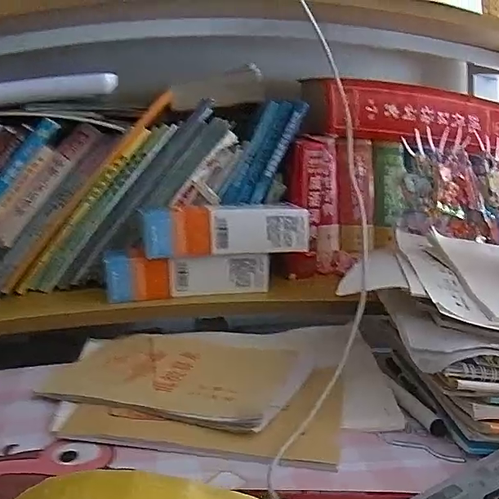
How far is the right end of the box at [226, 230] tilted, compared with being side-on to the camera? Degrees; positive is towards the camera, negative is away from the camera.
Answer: -13
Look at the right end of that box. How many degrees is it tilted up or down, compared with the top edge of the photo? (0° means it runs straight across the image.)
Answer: 2 degrees up
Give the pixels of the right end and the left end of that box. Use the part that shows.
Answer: [309, 230] and [143, 234]
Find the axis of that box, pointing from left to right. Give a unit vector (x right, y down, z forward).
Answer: [0.97, -0.04, 0.26]
